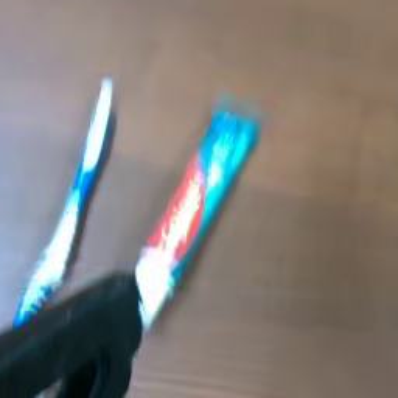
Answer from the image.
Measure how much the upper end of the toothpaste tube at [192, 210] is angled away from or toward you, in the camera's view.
Away by 30 degrees.
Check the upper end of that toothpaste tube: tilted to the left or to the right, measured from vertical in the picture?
Right.
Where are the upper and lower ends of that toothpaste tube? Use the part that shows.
[246, 110] and [131, 323]
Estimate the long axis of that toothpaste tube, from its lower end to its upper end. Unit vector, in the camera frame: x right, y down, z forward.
[0.39, -0.78, 0.49]
